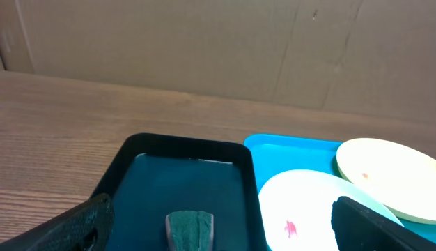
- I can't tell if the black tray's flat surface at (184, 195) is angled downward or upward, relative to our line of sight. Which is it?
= Up
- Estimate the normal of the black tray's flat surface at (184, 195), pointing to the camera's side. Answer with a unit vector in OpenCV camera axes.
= [0.12, -0.85, -0.51]
